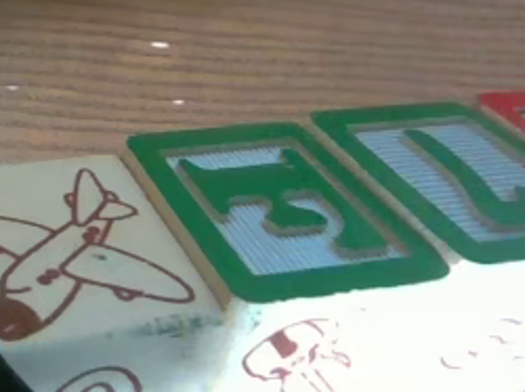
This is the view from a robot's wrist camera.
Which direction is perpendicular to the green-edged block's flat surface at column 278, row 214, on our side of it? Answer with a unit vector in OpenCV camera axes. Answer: (0.32, -0.66, -0.68)
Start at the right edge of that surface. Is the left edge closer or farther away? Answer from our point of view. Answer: closer
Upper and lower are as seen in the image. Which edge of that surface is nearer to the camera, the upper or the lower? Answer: lower
